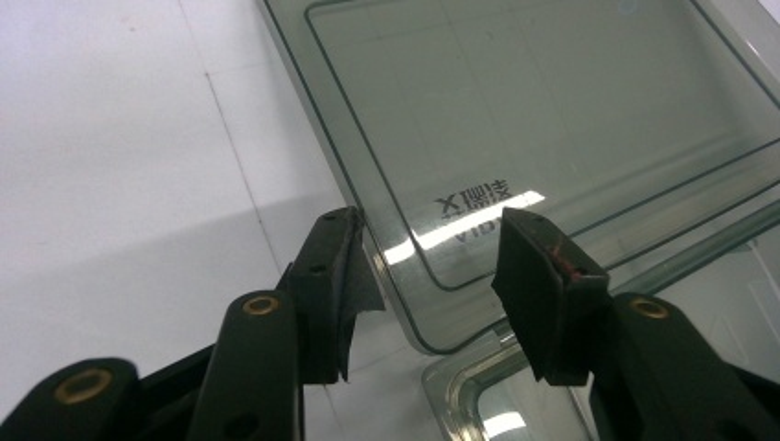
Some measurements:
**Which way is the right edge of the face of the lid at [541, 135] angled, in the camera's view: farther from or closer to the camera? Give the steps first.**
Normal (right, down, forward): (0.26, -0.22, -0.94)
Result: farther

